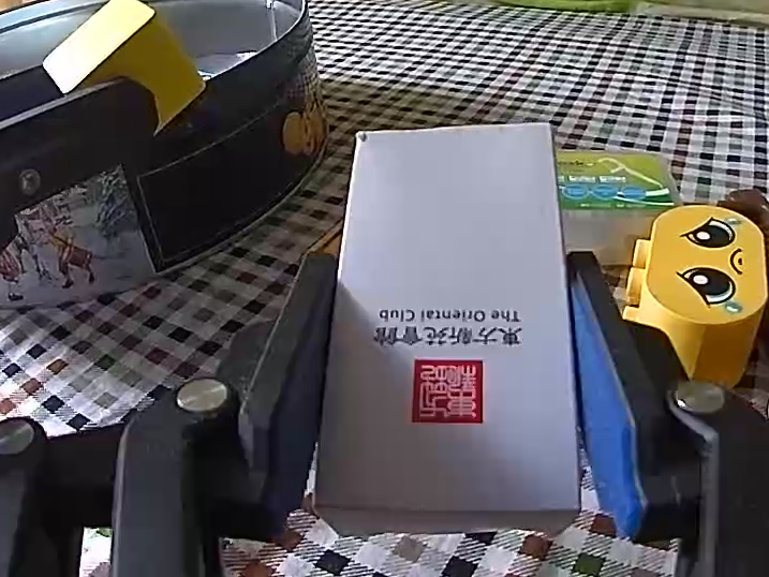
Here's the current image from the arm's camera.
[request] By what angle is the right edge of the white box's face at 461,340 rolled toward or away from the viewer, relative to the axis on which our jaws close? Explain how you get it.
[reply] Normal (right, down, forward): x=-0.14, y=-0.44, z=-0.88
Line between the fingertips: x=1.00, y=0.02, z=-0.09
Result: toward by 4 deg
